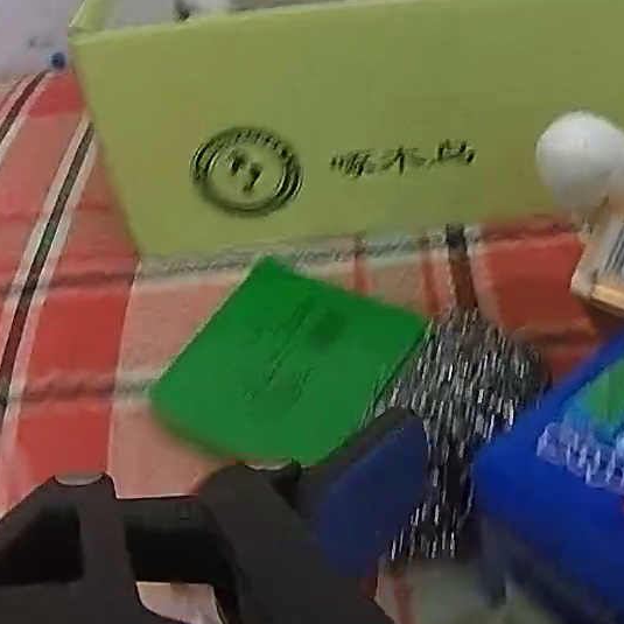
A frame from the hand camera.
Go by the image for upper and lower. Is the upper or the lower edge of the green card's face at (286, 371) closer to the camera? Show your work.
Normal (right, down, forward): x=-0.21, y=-0.64, z=-0.74
Result: The lower edge
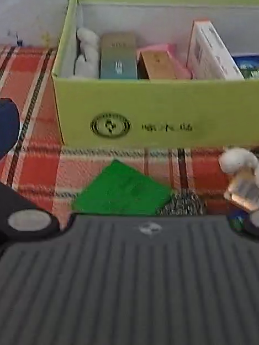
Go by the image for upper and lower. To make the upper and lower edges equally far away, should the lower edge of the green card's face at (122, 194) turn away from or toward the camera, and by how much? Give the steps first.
Normal (right, down, forward): x=-0.03, y=-0.56, z=-0.83
Result: Turn it away from the camera by 31°
